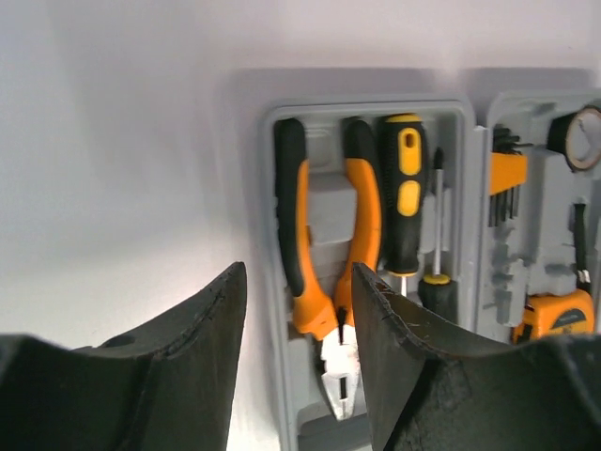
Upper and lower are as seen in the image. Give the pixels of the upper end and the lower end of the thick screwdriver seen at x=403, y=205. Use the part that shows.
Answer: x=406, y=114 and x=399, y=295
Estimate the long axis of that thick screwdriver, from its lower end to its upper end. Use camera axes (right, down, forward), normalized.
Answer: x=-0.04, y=-0.96, z=-0.28
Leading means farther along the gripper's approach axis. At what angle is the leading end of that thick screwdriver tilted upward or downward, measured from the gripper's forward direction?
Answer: Upward by 56 deg.
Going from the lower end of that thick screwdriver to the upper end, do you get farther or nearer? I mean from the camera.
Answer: Nearer.
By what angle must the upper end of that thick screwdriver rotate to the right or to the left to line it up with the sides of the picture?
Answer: Turn it to the left by 2 deg.
